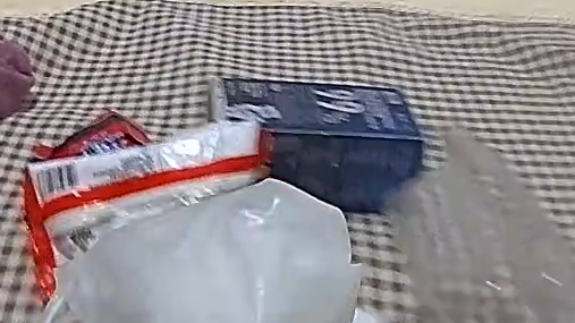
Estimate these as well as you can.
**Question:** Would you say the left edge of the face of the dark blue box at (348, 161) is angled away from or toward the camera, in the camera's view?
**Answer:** Toward.

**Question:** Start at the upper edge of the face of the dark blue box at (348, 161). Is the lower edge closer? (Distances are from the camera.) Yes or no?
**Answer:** No.

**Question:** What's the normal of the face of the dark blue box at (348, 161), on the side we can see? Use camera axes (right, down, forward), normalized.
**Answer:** x=0.08, y=0.50, z=-0.86

